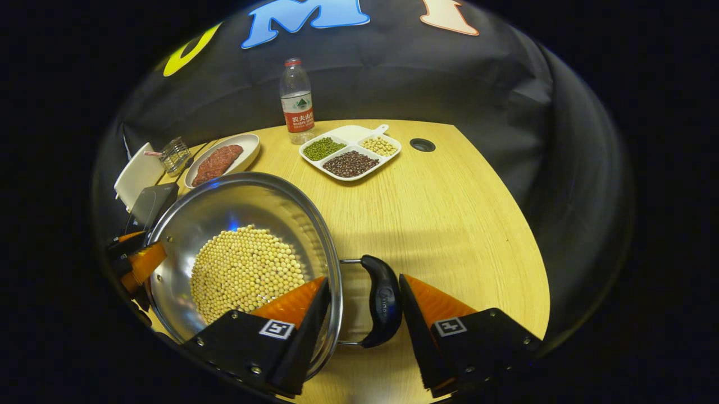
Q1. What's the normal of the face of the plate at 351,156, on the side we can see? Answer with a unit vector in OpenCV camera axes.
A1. x=-0.06, y=-0.61, z=-0.79

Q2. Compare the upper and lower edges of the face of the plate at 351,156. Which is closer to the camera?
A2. lower

